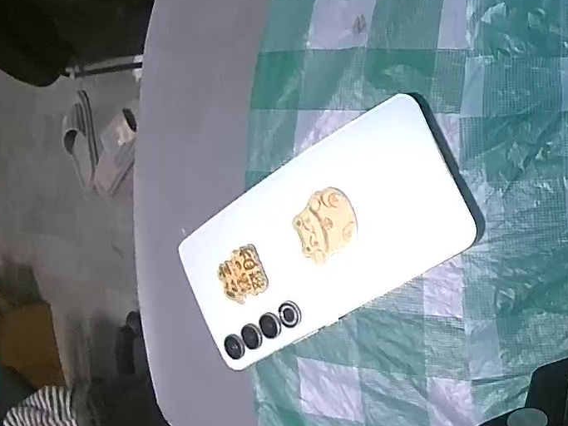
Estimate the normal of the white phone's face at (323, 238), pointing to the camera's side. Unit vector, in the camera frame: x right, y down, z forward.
x=-0.52, y=0.02, z=-0.85

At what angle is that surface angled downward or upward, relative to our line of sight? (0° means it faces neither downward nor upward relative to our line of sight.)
4° downward.

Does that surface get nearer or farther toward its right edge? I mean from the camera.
Nearer.

